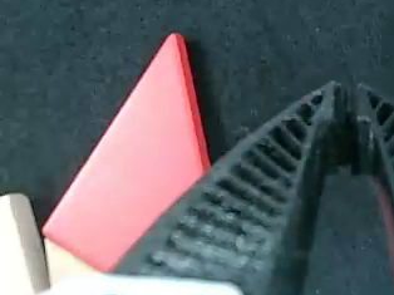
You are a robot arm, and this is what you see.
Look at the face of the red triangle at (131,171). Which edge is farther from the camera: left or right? left
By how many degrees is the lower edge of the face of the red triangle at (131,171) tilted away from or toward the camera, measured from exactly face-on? toward by 3 degrees
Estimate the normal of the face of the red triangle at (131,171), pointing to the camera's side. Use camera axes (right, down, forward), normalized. [-0.36, -0.07, -0.93]
